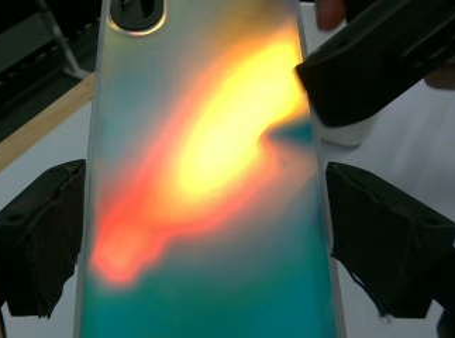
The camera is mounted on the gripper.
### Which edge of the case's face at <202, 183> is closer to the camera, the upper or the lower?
lower

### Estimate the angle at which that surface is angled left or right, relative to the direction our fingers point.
right by 1 degree

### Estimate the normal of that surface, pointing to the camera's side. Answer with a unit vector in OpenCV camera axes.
x=0.17, y=-0.29, z=-0.94

